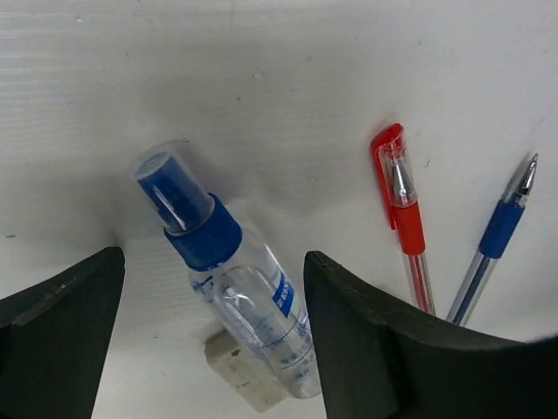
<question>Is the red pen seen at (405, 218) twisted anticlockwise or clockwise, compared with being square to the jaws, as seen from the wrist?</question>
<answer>Anticlockwise.</answer>
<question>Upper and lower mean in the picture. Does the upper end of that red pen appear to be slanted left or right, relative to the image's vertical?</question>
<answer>Left.</answer>
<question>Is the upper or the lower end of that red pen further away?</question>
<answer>Lower.</answer>
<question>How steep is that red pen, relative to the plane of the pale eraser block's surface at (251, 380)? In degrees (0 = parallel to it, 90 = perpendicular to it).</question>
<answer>2 deg.</answer>
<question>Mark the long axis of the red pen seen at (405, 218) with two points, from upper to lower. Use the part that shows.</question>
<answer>(382, 127) and (428, 314)</answer>
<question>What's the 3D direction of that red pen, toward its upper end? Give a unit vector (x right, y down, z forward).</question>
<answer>(-0.35, -0.70, -0.62)</answer>
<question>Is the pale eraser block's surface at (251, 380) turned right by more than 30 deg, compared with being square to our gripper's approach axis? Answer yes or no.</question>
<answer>No.</answer>
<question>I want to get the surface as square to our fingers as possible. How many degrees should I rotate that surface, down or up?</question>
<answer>Turn it 21 deg down.</answer>
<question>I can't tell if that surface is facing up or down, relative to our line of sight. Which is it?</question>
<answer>Down.</answer>
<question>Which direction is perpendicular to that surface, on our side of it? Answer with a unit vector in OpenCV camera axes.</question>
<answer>(0.34, 0.48, -0.81)</answer>
